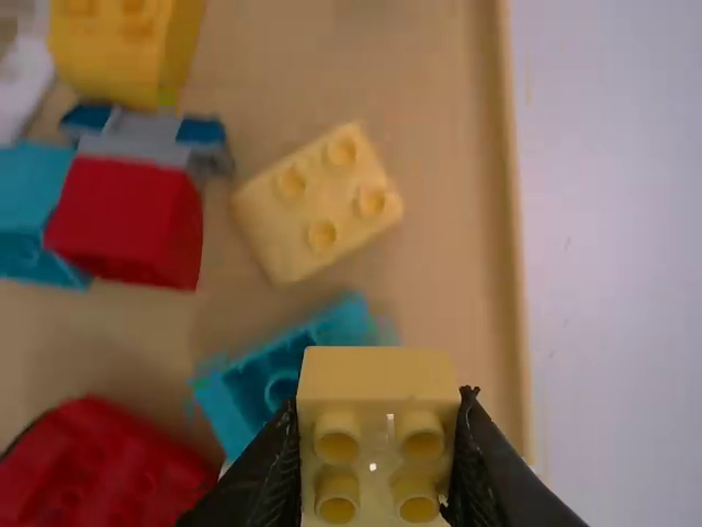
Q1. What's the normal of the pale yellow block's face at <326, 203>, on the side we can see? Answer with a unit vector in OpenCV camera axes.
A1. [-0.06, -0.01, -1.00]

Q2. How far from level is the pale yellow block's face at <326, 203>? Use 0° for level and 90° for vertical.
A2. 7°.

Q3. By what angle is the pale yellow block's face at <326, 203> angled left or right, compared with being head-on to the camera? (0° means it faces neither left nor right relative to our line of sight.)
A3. Left by 6°.

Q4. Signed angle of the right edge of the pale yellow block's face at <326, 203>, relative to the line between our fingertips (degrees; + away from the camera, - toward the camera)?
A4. -2

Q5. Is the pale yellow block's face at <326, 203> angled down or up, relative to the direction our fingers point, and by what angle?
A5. Up by 26°.

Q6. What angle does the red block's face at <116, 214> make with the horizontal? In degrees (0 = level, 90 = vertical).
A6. 21°.

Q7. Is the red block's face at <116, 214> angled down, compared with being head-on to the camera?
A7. Nope.

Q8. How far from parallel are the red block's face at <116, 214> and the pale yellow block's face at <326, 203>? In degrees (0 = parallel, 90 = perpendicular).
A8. 16°.

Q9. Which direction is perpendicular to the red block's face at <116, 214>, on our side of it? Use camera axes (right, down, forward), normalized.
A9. [0.08, -0.25, -0.97]

